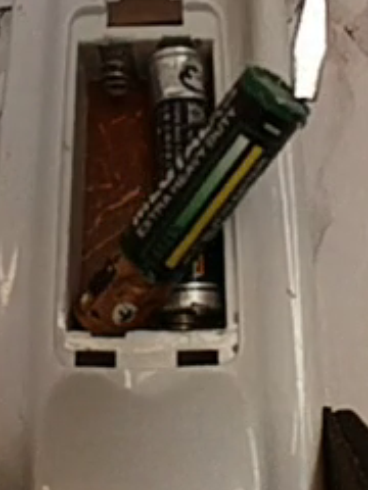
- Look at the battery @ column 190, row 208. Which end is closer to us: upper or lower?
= the upper end
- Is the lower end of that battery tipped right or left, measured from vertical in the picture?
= left
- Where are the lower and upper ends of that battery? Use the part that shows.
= column 94, row 334 and column 283, row 81
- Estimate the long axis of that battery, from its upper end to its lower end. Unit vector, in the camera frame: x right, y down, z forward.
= x=-0.57, y=0.75, z=0.34
